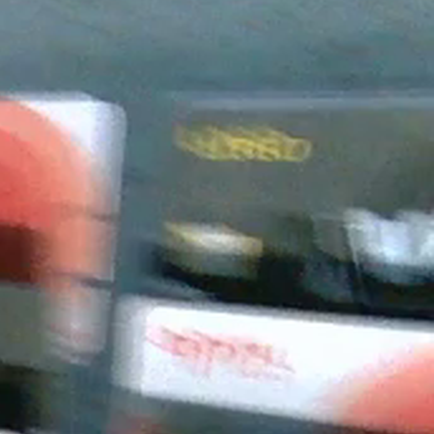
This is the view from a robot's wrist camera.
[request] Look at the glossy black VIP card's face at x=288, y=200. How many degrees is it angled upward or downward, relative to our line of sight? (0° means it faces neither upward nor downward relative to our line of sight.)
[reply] 25 deg down.
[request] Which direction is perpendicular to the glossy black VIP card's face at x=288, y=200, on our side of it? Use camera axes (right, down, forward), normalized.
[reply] (-0.17, 0.43, -0.89)
